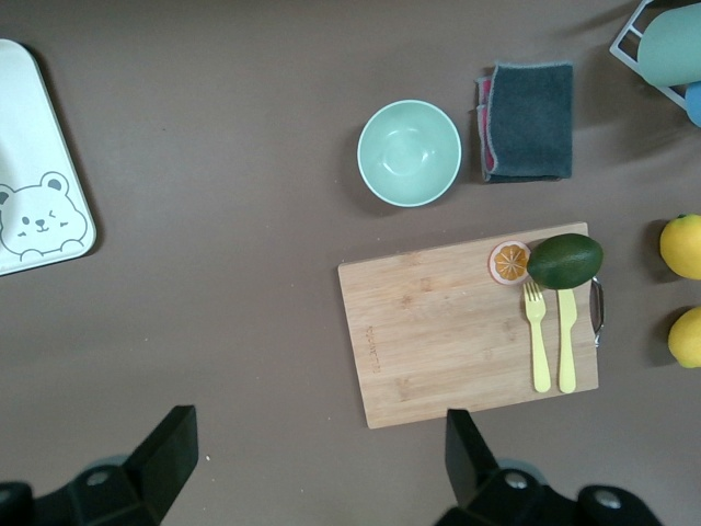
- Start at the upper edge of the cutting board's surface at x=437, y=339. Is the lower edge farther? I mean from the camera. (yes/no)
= yes
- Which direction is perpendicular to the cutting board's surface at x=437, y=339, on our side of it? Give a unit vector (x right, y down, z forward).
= x=0.00, y=0.18, z=-0.98
